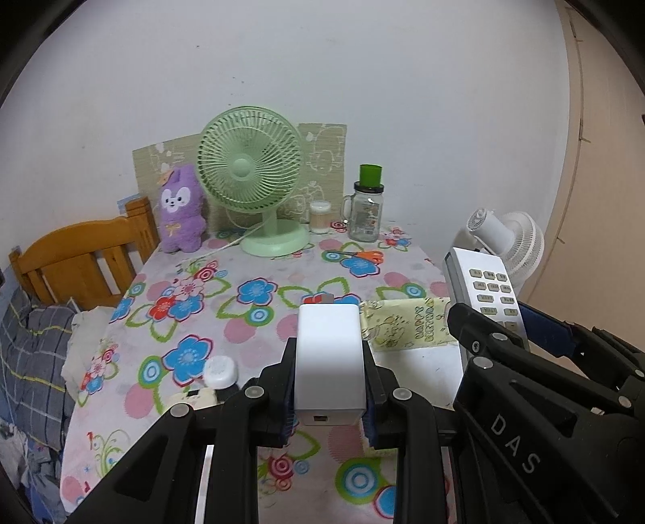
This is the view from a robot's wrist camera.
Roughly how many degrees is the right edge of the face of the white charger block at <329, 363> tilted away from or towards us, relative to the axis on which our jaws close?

1 deg away from us

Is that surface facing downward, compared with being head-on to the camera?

no

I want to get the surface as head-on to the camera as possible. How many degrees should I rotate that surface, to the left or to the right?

turn it 3 deg to the left

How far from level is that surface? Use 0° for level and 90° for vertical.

10 deg

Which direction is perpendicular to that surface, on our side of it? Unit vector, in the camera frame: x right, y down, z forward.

x=0.02, y=-0.74, z=-0.68

